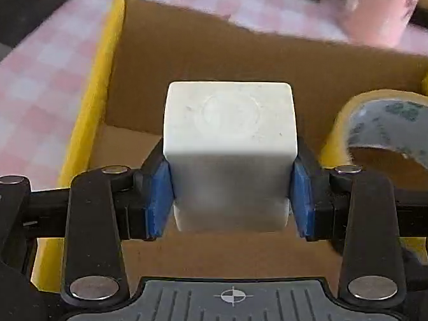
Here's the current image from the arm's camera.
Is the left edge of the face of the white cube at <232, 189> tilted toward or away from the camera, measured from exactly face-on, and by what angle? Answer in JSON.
{"direction": "away", "degrees": 1}
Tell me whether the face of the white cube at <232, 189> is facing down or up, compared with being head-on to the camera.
down
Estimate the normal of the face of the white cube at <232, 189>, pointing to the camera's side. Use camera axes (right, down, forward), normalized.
[-0.05, 0.72, -0.69]
